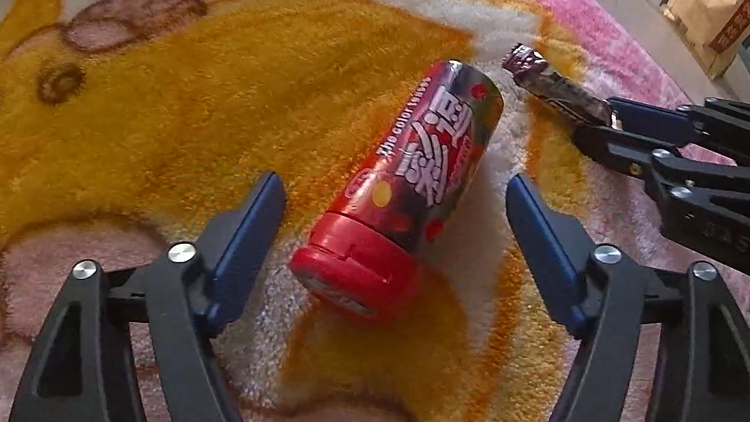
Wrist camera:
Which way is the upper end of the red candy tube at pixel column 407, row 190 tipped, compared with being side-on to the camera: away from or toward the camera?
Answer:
Away
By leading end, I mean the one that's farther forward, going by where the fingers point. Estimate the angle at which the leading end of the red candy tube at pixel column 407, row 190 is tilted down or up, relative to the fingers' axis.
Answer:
Up by 29°
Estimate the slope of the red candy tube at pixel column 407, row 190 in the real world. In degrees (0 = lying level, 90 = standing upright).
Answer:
1°
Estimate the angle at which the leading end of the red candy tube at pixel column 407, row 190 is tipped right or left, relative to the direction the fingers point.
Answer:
Right by 31°
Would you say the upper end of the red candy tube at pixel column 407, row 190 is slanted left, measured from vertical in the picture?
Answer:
No
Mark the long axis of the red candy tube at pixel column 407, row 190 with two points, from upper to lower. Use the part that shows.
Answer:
column 475, row 69 and column 333, row 307
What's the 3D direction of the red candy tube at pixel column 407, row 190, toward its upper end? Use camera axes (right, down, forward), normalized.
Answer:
(0.49, -0.78, 0.38)
